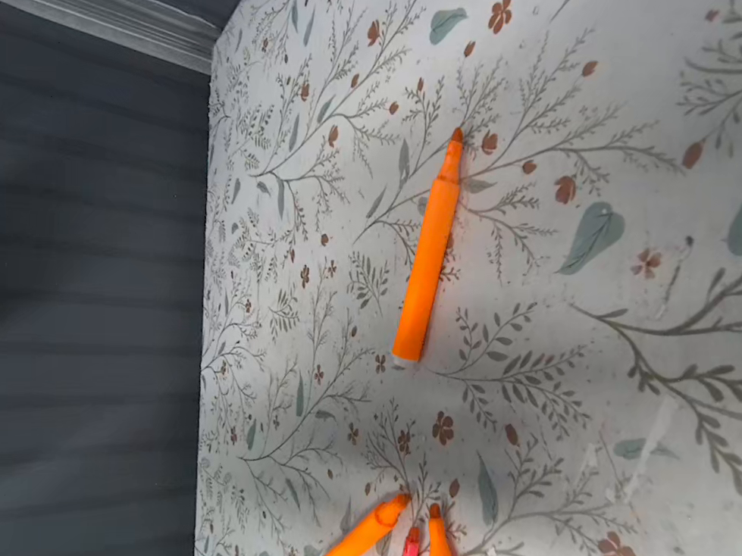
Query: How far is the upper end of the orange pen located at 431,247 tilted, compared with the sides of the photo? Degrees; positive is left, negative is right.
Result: -14
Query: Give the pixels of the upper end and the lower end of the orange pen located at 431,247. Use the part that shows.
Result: 460,128 and 404,360
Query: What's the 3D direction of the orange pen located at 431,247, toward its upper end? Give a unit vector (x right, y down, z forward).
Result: [0.23, -0.96, -0.14]
